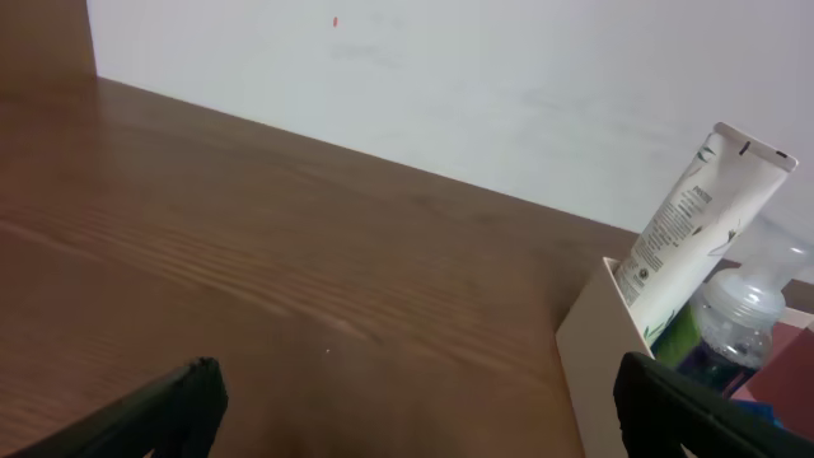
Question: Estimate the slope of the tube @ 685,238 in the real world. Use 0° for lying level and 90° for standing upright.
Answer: 79°

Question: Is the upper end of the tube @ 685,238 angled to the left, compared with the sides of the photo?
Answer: no

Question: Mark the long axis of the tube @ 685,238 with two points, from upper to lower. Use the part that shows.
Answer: 757,134 and 623,329

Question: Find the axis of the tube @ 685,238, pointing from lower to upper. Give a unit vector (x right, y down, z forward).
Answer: [0.35, -0.86, -0.37]

